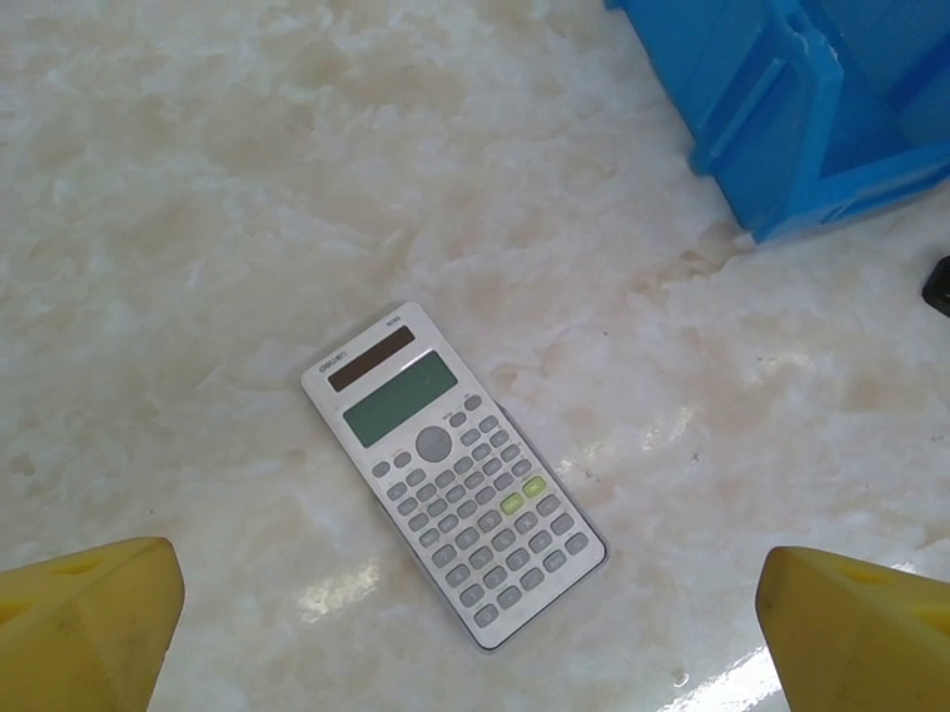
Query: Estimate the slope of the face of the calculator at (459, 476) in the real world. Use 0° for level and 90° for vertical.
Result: 1 degree.
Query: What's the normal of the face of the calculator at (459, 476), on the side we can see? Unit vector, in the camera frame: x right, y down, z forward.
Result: (0.01, -0.28, -0.96)
